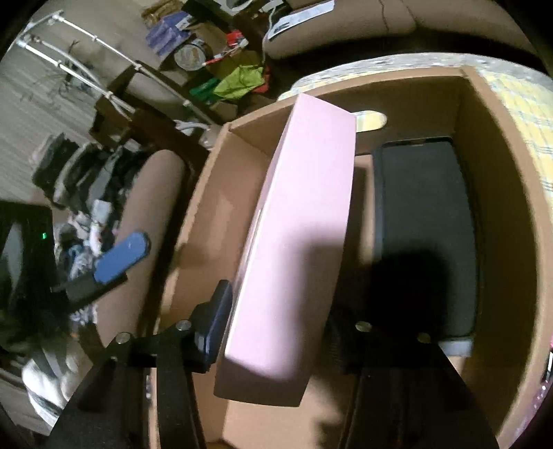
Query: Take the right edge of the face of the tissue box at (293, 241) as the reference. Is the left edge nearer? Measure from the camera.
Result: Yes.
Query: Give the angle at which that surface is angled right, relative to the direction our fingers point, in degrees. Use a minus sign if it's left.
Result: 6
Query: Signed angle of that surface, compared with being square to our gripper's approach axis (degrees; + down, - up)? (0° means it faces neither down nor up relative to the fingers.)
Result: -29
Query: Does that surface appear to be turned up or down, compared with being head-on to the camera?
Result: Up.
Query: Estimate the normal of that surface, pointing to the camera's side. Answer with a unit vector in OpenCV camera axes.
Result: (0.12, -0.27, -0.96)
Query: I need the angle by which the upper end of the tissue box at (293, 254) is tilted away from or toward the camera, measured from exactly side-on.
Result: Away by 18°.
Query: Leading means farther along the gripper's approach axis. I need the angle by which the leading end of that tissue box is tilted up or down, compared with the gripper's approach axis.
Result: Up by 60°.
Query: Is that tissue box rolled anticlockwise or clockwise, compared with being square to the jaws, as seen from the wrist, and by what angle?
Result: Clockwise by 16°.
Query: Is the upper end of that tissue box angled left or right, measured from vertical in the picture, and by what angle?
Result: Right by 13°.
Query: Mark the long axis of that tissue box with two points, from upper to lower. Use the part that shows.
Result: (325, 98) and (251, 407)
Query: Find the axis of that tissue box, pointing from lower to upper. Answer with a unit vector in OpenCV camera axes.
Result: (0.24, -0.93, 0.28)
